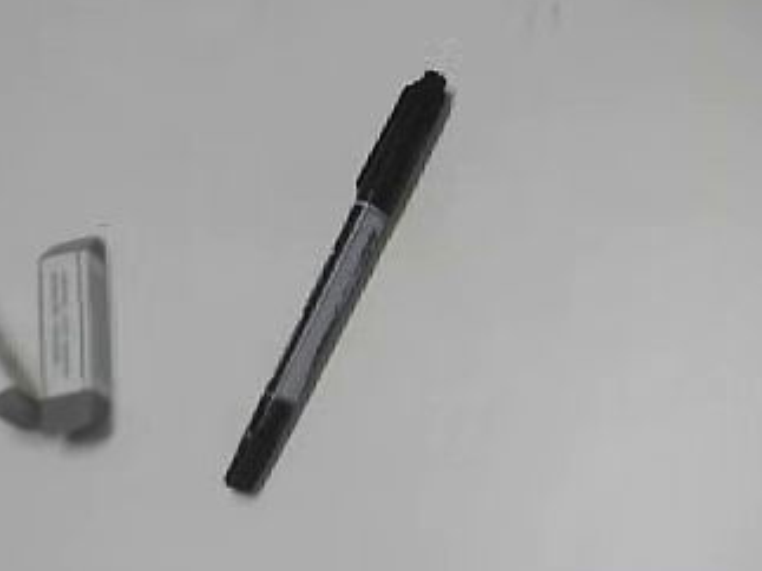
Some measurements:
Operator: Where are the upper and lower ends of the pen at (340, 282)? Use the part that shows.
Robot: (437, 74) and (240, 492)
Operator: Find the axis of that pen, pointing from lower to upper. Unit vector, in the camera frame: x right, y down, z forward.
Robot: (0.41, -0.89, 0.21)
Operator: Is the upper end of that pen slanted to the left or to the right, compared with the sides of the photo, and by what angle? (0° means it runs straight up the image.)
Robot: To the right by 25 degrees
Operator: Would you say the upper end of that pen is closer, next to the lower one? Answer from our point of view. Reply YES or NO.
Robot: NO
